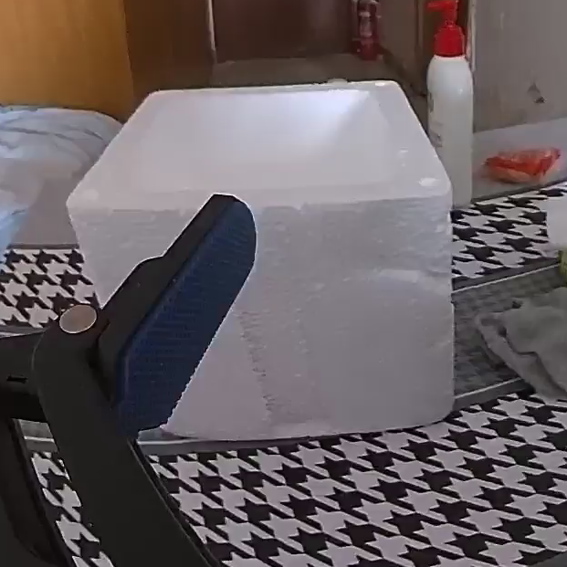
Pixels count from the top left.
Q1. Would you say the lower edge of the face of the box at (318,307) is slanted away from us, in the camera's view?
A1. yes

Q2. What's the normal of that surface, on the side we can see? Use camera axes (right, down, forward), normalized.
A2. (-0.02, 0.60, -0.80)

